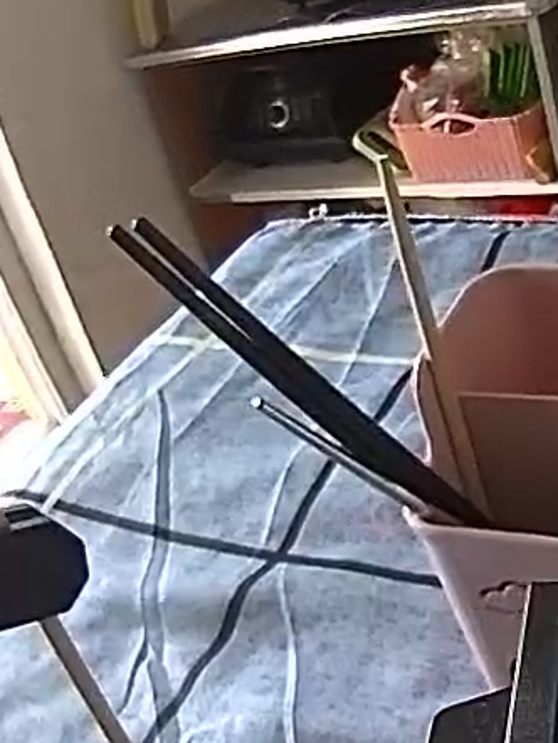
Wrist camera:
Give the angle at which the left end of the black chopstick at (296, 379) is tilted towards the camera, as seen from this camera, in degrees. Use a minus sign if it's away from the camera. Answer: 26
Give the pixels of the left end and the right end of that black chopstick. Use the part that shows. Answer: (118, 221) and (479, 531)
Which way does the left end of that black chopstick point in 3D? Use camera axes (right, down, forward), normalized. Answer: x=-0.70, y=-0.59, z=-0.40
